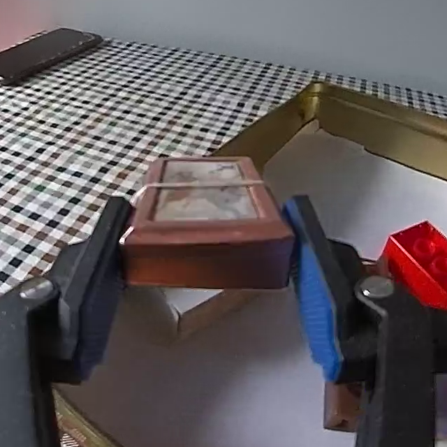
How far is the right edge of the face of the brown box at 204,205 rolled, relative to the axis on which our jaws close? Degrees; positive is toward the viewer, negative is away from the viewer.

1

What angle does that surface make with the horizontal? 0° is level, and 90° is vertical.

13 degrees

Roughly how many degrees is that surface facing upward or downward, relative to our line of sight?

63 degrees up

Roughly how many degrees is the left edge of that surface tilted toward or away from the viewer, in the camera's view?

1 degree away

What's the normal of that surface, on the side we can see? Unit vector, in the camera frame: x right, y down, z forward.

x=0.01, y=-0.87, z=-0.49

